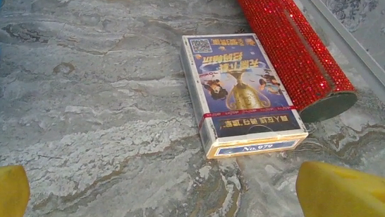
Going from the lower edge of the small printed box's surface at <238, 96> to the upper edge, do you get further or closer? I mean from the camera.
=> Further.
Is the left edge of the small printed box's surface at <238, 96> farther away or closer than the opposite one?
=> Closer.
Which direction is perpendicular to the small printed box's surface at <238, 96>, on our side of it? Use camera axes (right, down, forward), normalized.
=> (0.17, -0.54, -0.83)
